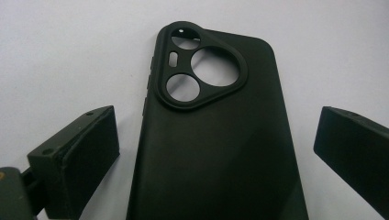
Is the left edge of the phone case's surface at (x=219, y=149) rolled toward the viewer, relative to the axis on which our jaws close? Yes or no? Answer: Yes.
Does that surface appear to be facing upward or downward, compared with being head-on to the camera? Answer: Up.
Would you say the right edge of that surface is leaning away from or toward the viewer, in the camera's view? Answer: Away.
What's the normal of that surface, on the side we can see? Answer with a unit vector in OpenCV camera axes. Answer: x=0.16, y=-0.45, z=-0.88
